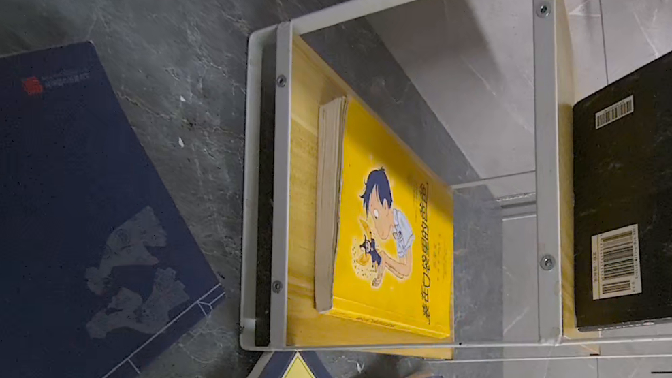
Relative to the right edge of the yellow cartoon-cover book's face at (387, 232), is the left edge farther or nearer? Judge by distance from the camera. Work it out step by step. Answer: Normal (right, down, forward): x=0.82, y=-0.12, z=-0.56
Result: nearer
